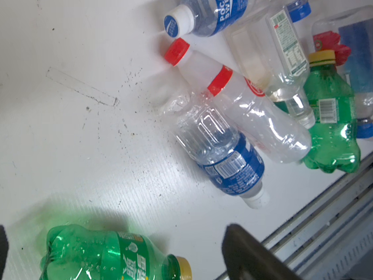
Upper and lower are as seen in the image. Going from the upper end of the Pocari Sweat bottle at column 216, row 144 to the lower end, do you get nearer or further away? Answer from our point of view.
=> further away
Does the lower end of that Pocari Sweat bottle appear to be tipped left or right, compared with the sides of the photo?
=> right
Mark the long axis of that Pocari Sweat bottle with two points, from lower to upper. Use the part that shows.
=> column 264, row 205 and column 177, row 95
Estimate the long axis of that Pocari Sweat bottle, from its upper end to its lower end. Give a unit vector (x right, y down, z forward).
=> x=0.58, y=0.71, z=0.39
